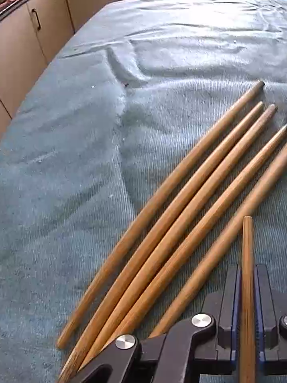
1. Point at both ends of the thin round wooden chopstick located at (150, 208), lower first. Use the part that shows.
(59, 348) and (263, 82)
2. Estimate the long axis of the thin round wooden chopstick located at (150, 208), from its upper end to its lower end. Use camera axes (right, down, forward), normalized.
x=-0.63, y=0.74, z=-0.26
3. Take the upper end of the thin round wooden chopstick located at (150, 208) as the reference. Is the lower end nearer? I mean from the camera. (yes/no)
Yes
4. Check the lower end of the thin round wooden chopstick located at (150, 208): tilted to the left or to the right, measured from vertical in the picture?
Left
